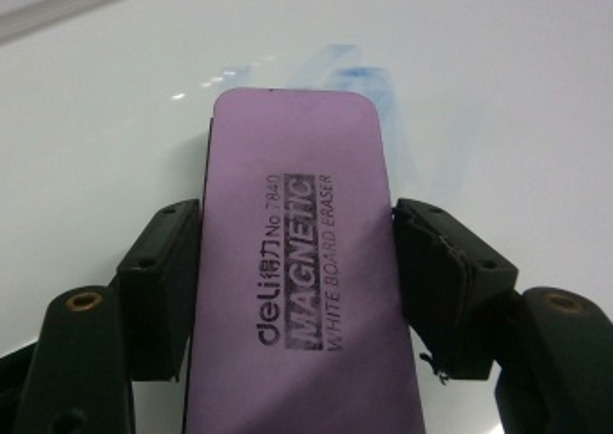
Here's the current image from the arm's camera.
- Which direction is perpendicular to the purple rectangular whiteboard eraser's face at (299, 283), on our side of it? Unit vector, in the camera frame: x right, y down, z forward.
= x=0.14, y=-0.45, z=-0.88
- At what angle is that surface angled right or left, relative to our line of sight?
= 8° right.
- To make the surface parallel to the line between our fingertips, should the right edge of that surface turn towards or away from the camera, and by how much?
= Turn it 2° towards the camera.
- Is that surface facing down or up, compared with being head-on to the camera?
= Up.
